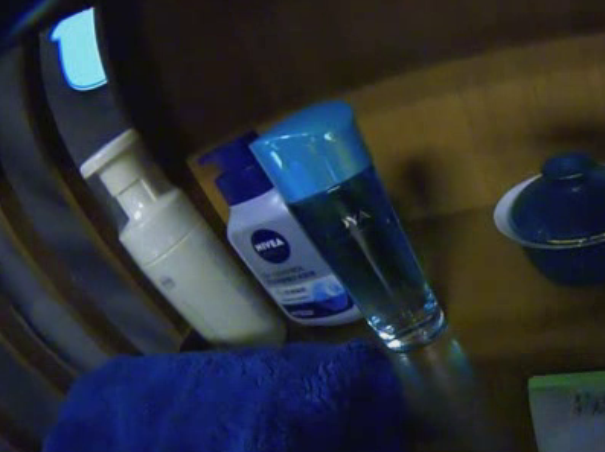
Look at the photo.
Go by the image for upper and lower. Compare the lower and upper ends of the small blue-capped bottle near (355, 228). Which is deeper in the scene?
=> the lower end
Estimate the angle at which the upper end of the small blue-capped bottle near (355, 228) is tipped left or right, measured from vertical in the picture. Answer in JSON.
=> {"direction": "left", "degrees": 28}
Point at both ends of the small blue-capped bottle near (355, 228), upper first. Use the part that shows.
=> (298, 111) and (422, 344)
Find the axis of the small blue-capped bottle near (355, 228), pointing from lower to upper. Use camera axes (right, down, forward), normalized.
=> [-0.46, -0.79, -0.40]
